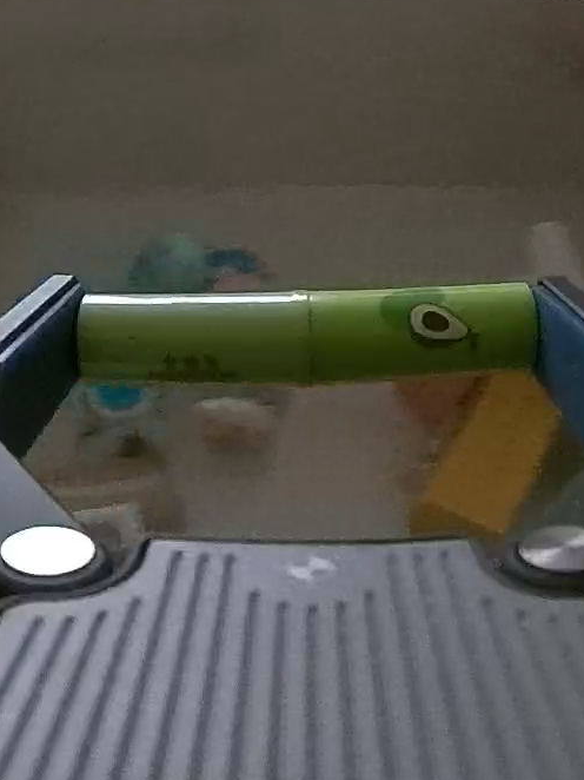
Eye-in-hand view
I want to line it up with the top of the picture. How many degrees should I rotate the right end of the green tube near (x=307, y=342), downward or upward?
Turn it downward by 2 degrees.
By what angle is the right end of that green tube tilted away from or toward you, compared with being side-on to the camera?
Away from me by 4 degrees.
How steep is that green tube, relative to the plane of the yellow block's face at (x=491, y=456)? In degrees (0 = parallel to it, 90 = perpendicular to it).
1 degree.
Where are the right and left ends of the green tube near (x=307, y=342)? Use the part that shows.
(x=537, y=326) and (x=77, y=346)
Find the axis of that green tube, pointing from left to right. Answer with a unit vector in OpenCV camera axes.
x=1.00, y=-0.04, z=0.04
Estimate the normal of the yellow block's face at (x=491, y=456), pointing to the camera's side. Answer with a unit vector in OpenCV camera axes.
x=0.03, y=-0.41, z=-0.91
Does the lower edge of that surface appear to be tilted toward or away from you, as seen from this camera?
Toward me.
